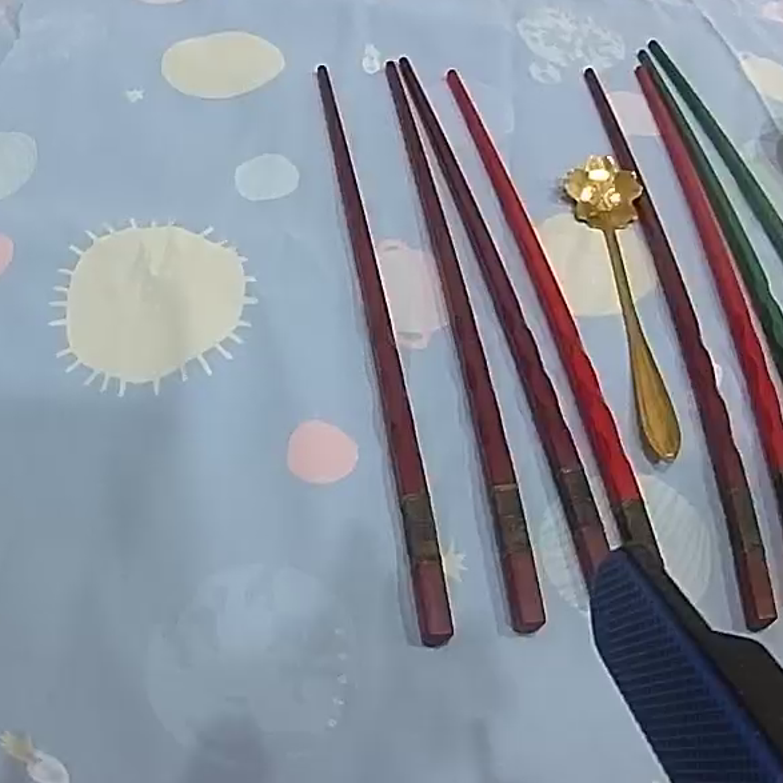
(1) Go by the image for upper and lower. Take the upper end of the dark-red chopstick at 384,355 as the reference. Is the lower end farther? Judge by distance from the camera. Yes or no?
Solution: No
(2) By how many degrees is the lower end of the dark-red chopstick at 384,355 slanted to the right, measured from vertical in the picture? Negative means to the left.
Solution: 12
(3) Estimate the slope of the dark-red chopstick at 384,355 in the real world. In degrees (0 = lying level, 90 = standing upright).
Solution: 1 degree
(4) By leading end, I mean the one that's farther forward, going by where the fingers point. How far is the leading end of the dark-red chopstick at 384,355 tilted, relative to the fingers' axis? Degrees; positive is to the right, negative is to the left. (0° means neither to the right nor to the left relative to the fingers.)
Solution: -4
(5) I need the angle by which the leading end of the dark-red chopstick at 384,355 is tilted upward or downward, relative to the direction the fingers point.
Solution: Upward by 34 degrees
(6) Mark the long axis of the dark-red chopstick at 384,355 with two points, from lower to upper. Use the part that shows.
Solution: 438,644 and 319,67
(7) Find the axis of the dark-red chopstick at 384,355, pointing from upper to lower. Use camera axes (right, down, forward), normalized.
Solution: (0.17, 0.82, -0.55)
